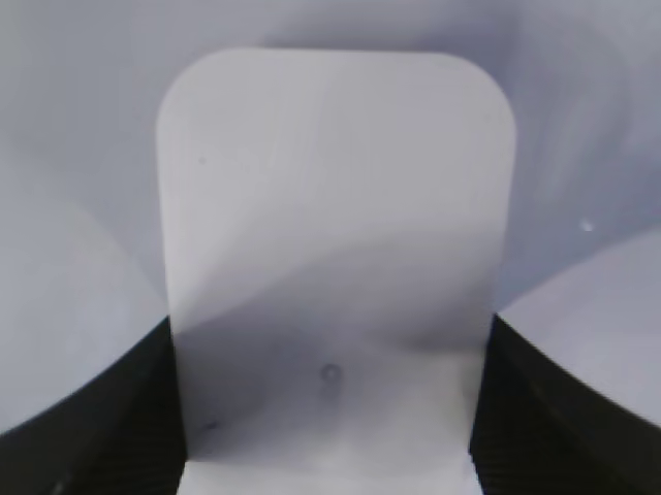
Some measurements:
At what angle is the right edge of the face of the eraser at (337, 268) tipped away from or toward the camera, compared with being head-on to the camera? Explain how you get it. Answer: Normal (right, down, forward): x=0.00, y=0.37, z=-0.93
Result: 1 degree away from the camera
